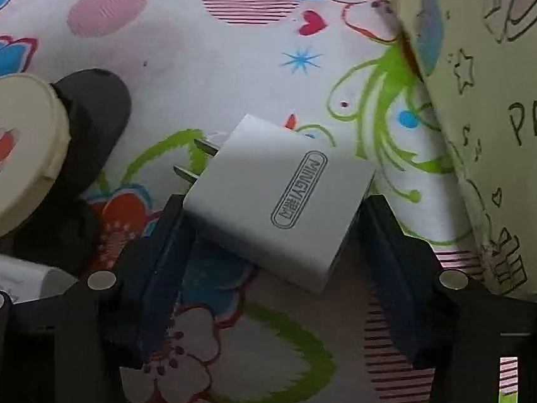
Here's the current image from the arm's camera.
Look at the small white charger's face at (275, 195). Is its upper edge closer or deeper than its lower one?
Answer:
deeper
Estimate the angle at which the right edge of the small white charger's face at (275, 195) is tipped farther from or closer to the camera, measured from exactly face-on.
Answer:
2 degrees closer to the camera
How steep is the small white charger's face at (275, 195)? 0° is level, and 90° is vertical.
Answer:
1 degree
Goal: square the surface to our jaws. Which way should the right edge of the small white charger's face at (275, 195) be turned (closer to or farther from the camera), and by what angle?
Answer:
turn it 2 degrees farther from the camera
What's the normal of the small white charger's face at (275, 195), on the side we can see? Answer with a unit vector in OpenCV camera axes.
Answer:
[-0.05, -0.42, -0.91]
